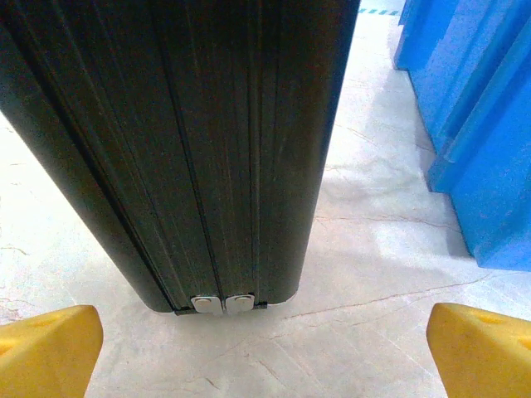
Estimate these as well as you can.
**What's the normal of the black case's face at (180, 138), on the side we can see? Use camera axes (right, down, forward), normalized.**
[0.11, 0.71, -0.69]

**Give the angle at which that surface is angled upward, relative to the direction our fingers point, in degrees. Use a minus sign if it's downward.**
-20

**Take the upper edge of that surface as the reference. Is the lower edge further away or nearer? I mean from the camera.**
Further away.

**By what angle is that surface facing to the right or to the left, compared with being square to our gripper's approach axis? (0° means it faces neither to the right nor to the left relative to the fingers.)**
Right by 6 deg.

